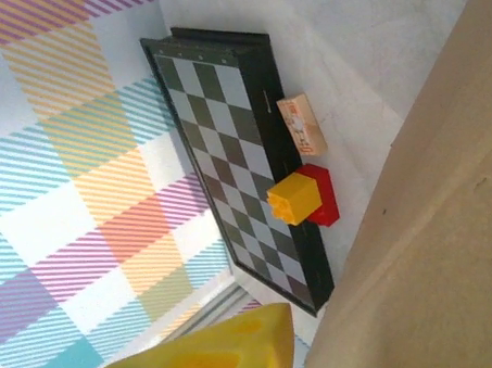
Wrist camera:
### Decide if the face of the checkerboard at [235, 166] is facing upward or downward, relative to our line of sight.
Downward

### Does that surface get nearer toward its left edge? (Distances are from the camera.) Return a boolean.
False

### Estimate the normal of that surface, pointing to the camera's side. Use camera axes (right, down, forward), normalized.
[-0.75, 0.52, -0.40]

